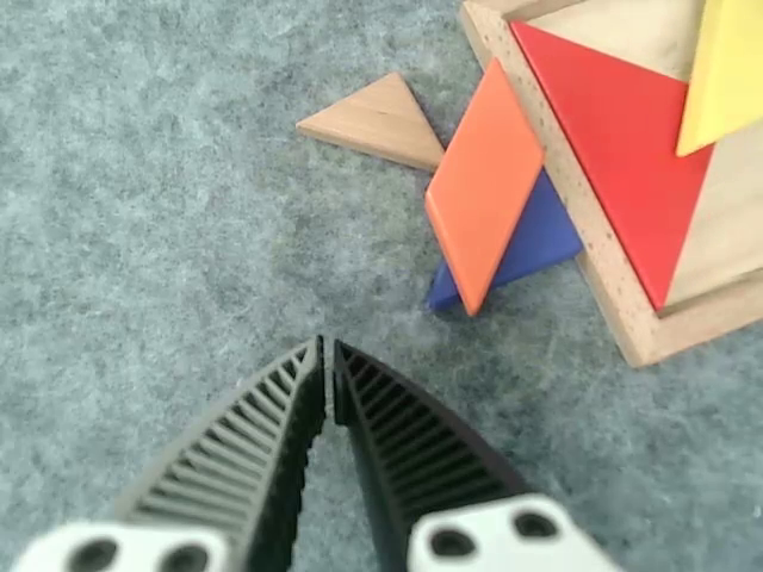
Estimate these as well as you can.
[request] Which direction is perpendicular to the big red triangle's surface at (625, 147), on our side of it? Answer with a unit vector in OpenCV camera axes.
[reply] (0.10, -0.20, -0.97)
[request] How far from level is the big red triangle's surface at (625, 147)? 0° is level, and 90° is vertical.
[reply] 4°
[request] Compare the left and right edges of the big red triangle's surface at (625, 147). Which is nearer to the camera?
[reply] the left edge
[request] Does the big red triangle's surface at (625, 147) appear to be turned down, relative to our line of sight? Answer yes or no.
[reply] no
